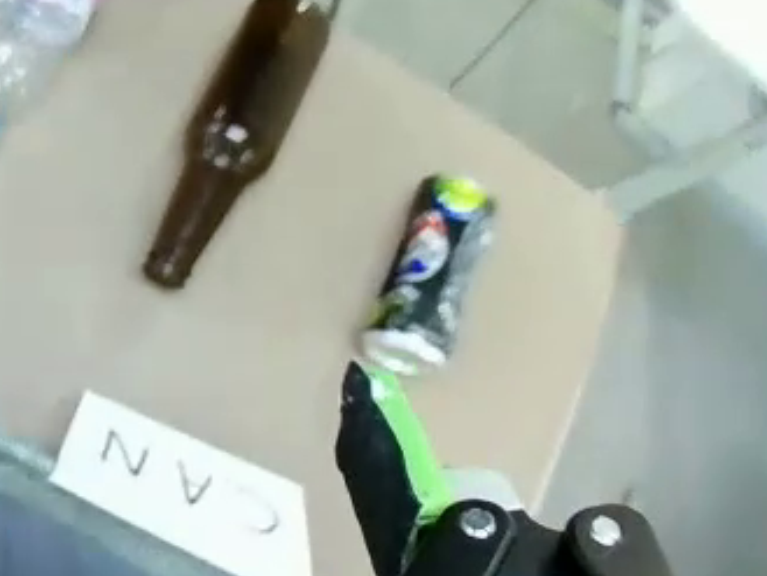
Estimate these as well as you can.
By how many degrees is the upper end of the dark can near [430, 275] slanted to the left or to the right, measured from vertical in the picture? 18° right.
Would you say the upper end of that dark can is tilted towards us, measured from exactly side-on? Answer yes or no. No.
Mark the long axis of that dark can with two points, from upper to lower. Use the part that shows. [460, 176] and [397, 373]
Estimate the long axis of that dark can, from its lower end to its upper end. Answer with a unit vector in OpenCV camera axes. x=0.31, y=-0.87, z=0.39
